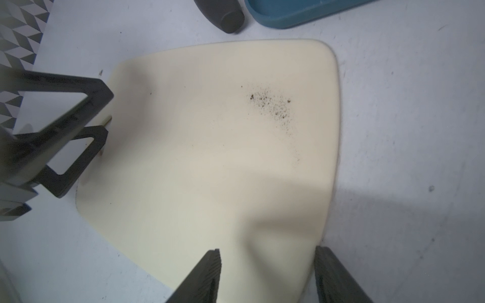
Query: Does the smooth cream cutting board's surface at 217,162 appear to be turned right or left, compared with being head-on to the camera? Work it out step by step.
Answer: Normal (right, down, forward): [-0.43, -0.17, -0.89]
Result: left
